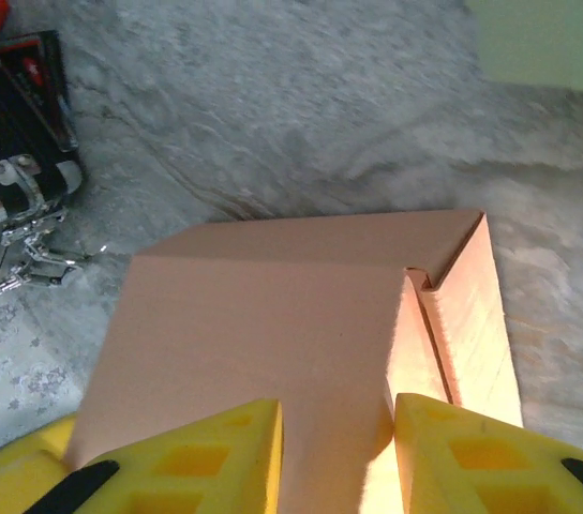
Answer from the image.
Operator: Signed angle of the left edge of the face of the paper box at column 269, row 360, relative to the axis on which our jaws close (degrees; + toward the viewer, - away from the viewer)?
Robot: -36
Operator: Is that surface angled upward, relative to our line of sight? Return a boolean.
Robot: true
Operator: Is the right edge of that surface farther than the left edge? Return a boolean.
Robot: false
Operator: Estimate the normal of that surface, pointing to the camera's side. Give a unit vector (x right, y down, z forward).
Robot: (-0.67, -0.34, -0.66)
